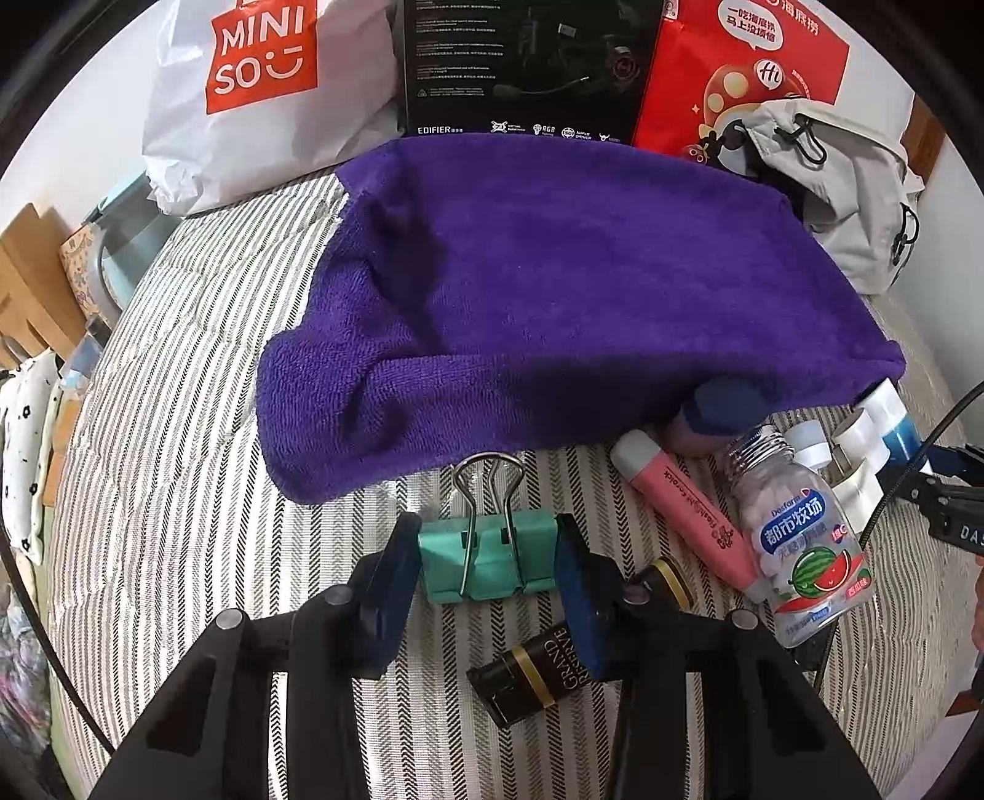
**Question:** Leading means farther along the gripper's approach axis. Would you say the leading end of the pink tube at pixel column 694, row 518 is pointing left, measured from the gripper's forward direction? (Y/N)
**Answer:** Y

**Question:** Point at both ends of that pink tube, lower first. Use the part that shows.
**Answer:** column 764, row 600 and column 619, row 439

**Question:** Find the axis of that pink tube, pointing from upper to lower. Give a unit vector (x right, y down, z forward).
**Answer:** x=0.65, y=0.67, z=-0.37

